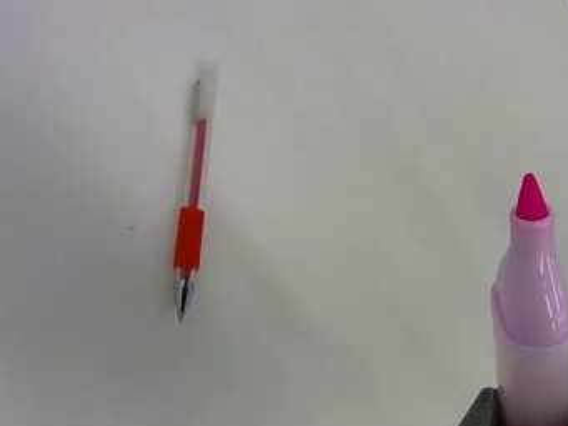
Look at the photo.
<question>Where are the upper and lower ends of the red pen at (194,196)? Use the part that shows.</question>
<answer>(208,67) and (180,320)</answer>
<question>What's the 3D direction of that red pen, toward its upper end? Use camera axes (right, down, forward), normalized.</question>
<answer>(0.07, -0.87, 0.48)</answer>
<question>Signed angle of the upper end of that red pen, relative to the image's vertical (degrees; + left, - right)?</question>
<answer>-6</answer>
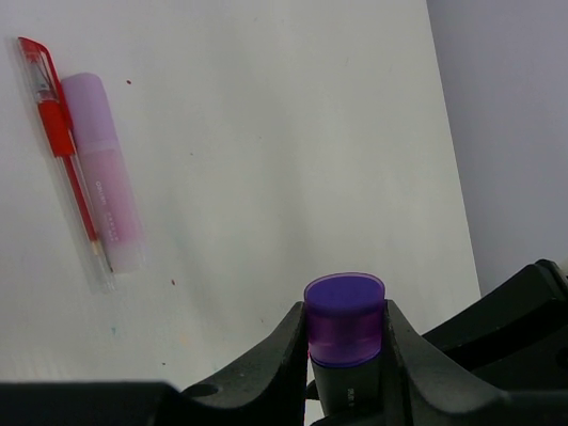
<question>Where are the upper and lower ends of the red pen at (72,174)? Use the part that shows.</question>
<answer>(29,37) and (108,289)</answer>
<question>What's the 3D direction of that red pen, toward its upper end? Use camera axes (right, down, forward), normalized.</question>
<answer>(-0.22, -0.98, -0.03)</answer>
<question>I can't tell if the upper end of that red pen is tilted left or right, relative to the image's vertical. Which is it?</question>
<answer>Left</answer>
